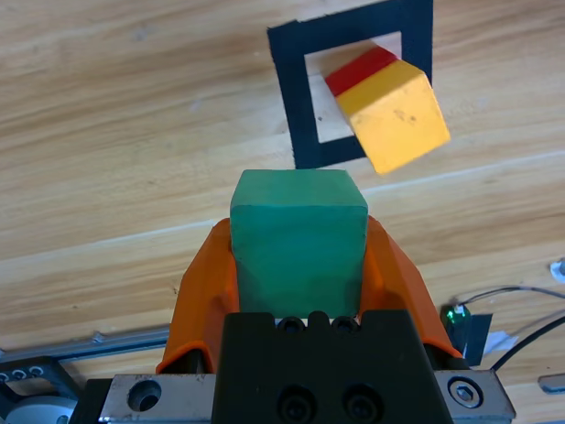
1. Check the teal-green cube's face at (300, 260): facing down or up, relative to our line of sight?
Down.
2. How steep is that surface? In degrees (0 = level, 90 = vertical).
9°.
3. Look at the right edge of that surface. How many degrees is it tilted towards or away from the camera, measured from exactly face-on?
4° away.
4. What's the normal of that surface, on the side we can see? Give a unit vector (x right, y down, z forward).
(0.01, 0.39, -0.92)
